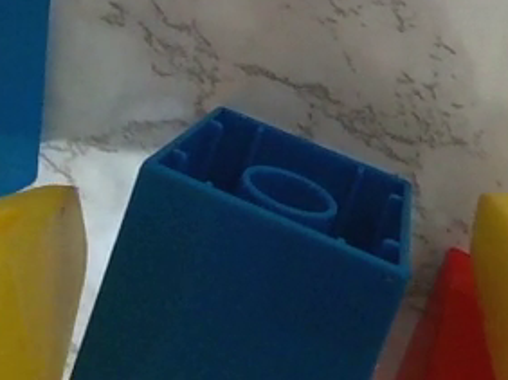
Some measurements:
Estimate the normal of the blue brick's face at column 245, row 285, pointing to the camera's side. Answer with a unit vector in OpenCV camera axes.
x=-0.23, y=0.30, z=-0.93
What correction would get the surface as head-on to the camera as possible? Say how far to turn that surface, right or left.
Turn it right by 15 degrees
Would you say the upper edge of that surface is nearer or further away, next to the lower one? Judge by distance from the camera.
Nearer
